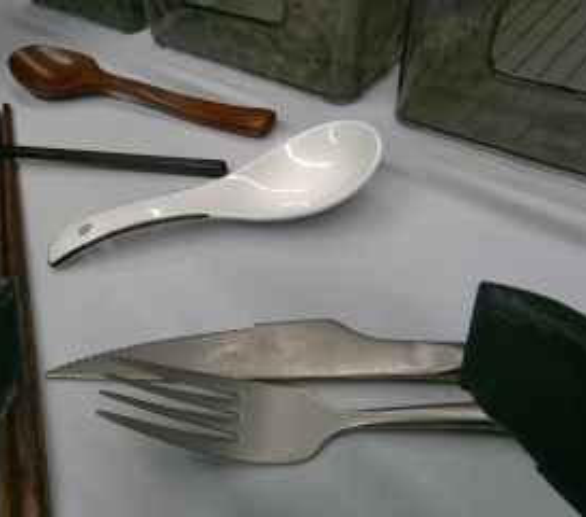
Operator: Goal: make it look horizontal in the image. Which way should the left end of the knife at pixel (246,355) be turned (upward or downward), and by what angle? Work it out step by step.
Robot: Ends: left (47,359); right (462,349)
Result: Turn it up by 1 deg
